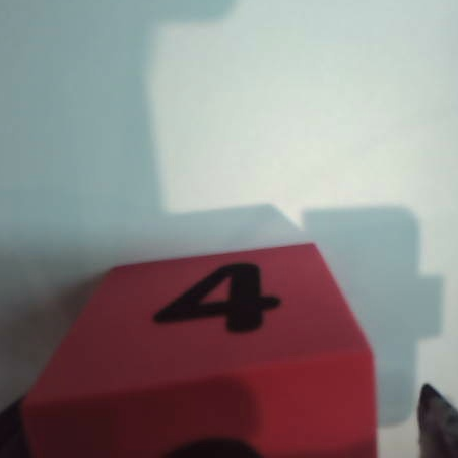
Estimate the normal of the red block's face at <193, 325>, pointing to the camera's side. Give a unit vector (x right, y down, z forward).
[-0.13, -0.94, -0.30]
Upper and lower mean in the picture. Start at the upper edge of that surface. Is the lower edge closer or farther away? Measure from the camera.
closer
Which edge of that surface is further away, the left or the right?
left
